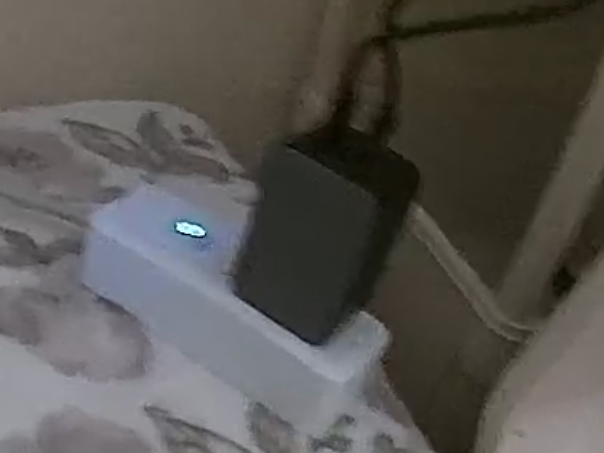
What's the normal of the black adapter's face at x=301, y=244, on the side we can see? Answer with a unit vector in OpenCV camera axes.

x=-0.43, y=0.36, z=-0.83

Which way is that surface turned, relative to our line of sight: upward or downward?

Down.

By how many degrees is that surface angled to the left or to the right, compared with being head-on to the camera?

Left by 28°.

